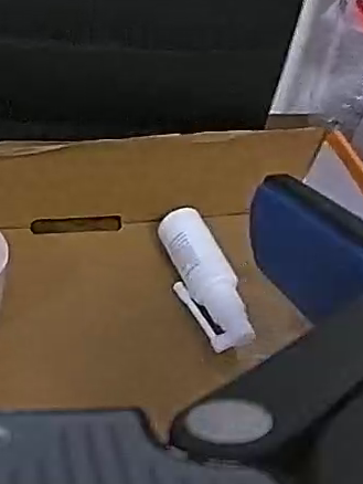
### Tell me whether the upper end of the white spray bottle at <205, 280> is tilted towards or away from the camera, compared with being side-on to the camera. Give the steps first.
Ends: upper <175, 209>; lower <235, 351>
Axis, lower to upper (right, down, forward): x=-0.35, y=-0.83, z=0.44
Result: away from the camera

